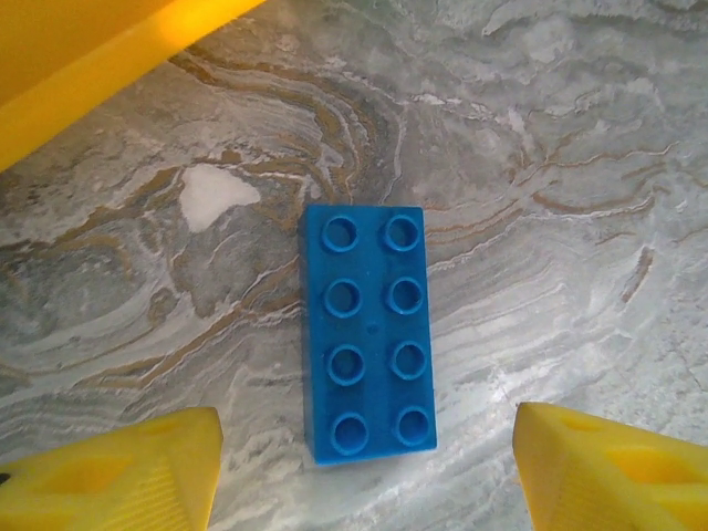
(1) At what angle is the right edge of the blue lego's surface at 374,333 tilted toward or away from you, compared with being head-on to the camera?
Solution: 14° away from me
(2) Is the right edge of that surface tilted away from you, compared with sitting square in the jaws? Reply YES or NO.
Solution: YES
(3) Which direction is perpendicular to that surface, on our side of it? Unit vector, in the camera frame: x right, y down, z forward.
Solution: [0.20, -0.12, -0.97]
